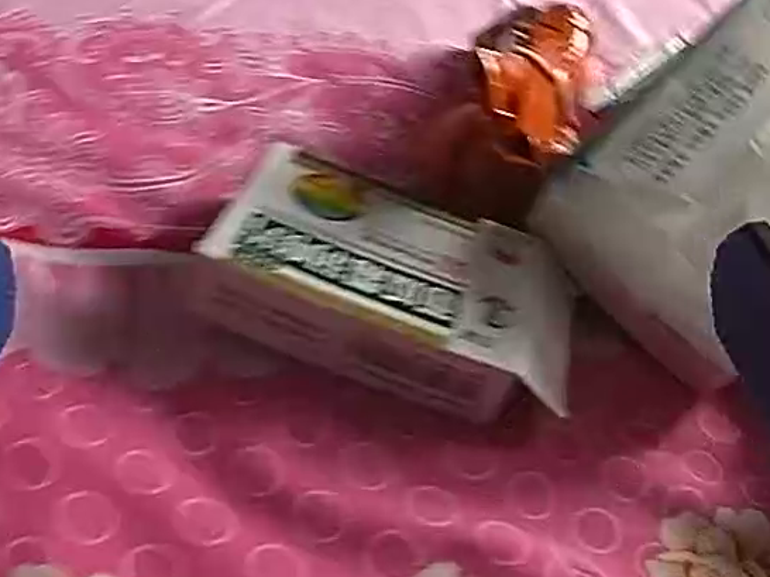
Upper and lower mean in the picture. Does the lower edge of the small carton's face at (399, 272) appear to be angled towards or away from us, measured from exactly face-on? towards
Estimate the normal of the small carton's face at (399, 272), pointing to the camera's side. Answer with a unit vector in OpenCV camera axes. [0.27, -0.70, -0.66]
